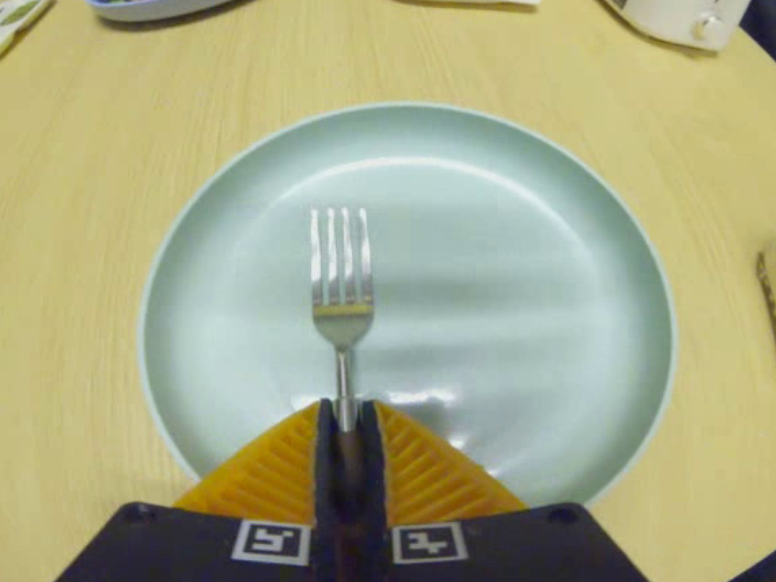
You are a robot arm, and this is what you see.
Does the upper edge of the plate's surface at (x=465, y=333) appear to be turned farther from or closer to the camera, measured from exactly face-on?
farther
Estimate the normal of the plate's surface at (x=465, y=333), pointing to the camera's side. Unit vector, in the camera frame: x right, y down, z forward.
x=0.06, y=-0.33, z=-0.94
